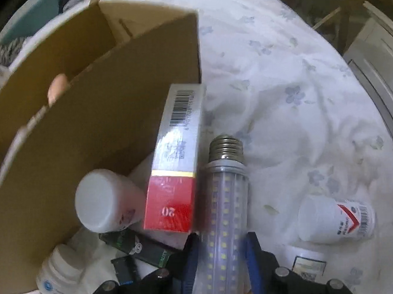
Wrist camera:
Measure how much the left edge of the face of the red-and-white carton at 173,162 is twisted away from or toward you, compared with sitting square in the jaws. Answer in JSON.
{"direction": "toward", "degrees": 2}

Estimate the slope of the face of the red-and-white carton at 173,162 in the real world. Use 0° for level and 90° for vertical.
2 degrees

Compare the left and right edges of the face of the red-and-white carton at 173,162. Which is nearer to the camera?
The right edge

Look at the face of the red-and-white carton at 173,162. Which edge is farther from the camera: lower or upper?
The upper edge

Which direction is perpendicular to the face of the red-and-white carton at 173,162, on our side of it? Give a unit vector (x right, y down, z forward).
(-0.08, -0.44, -0.90)

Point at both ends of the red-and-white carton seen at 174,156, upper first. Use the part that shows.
187,81 and 168,233

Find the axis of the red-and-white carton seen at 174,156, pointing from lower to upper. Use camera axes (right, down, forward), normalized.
(0.07, -0.90, 0.43)

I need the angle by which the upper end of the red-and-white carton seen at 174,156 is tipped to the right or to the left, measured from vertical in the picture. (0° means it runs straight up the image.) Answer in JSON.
{"direction": "right", "degrees": 7}

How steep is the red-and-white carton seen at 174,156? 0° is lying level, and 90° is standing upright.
2 degrees

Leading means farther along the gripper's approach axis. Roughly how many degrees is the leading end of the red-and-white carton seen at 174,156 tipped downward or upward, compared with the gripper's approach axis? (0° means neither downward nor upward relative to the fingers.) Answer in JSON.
{"direction": "up", "degrees": 62}

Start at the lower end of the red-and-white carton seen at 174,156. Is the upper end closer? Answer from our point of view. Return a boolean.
False

